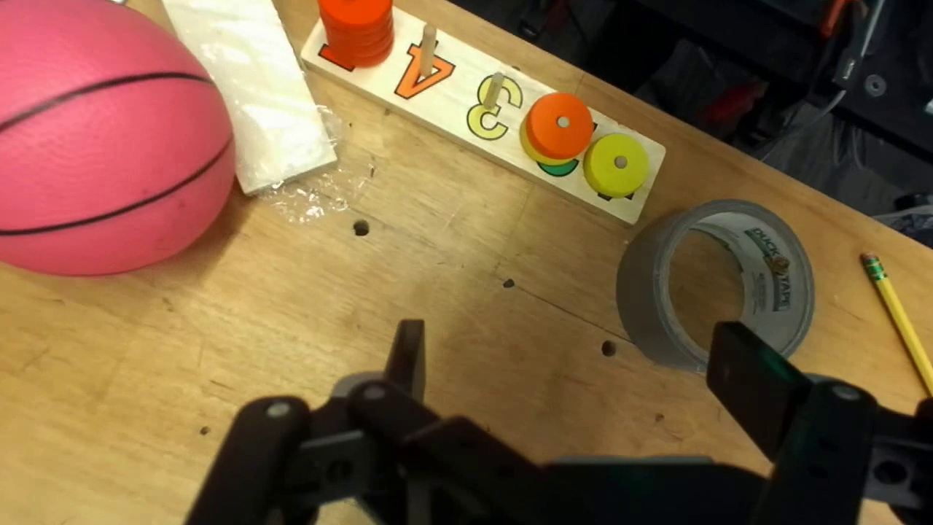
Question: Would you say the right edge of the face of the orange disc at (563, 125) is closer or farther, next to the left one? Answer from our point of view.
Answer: Farther

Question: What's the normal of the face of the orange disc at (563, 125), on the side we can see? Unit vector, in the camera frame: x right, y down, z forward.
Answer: (0.13, -0.06, -0.99)

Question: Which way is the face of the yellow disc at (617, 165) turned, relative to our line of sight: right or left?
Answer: Right

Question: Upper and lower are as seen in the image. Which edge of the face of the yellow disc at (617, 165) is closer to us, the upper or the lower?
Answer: The lower edge

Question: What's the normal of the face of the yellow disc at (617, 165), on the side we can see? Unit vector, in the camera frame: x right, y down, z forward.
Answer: (0.14, -0.11, -0.98)

